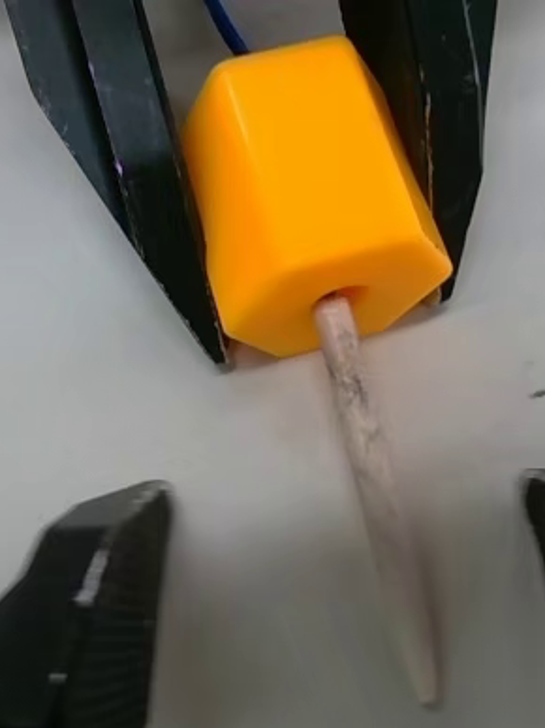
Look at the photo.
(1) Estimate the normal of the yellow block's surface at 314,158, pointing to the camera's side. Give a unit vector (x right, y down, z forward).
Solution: (0.02, -0.35, -0.94)
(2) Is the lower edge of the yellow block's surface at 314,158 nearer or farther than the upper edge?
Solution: Nearer.
